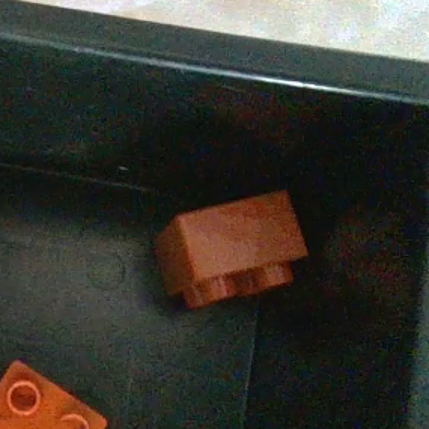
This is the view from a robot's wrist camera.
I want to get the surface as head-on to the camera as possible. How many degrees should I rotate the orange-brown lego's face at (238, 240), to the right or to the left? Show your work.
Normal (right, down, forward): x=0.31, y=-0.22, z=-0.92
Result: turn it to the left by 20 deg
